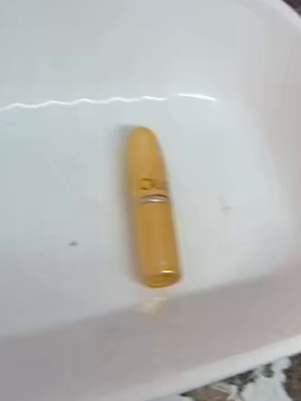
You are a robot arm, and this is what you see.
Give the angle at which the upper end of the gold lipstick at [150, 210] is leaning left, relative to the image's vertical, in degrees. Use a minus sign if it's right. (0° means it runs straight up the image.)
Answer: 8
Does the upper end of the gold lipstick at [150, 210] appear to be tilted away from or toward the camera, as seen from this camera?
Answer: Away.
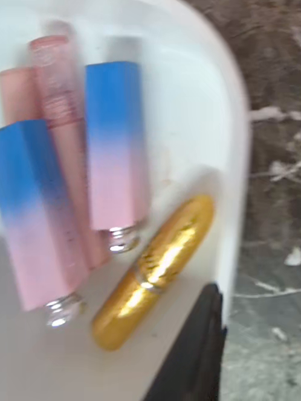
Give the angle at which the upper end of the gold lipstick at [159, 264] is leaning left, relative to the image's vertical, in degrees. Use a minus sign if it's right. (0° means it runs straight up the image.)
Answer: -37
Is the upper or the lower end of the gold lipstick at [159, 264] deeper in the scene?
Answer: Lower.
